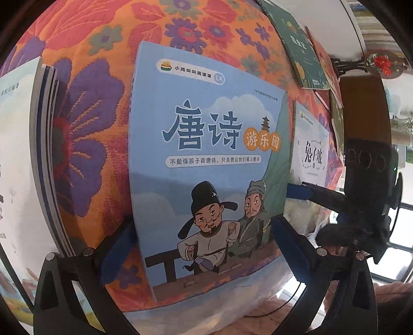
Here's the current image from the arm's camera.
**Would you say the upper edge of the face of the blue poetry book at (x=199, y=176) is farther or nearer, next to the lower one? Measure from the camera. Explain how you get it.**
Normal (right, down, forward): (0.52, 0.11, -0.85)
Result: nearer

